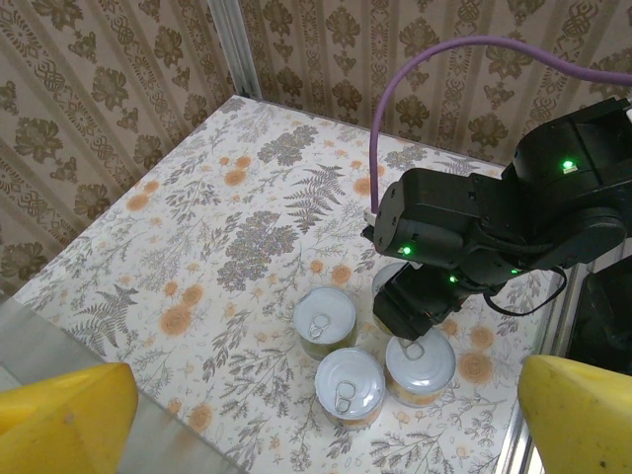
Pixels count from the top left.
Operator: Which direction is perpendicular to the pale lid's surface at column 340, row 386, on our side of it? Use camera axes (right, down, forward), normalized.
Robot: (-0.13, -0.55, -0.82)
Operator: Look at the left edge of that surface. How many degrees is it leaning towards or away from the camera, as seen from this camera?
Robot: 4 degrees away
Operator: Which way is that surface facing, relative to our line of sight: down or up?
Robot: Up
